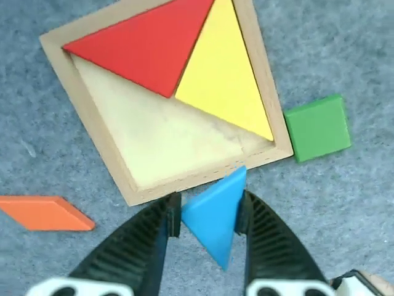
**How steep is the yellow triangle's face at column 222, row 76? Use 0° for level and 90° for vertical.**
1°

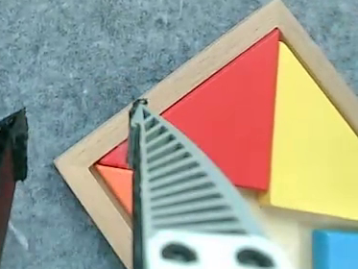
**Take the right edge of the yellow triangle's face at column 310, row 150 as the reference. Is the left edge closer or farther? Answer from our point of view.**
closer

